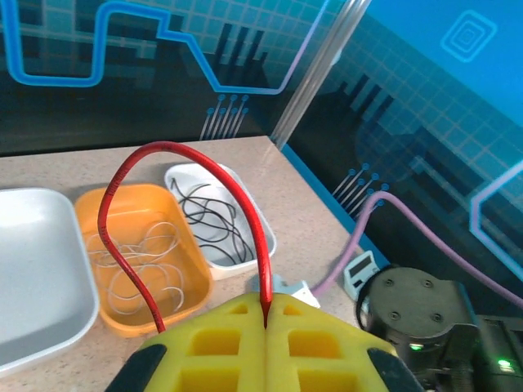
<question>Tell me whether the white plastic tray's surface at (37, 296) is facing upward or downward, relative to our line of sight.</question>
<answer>Upward</answer>
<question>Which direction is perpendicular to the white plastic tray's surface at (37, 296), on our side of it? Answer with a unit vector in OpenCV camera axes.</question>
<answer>x=0.38, y=-0.65, z=-0.66</answer>
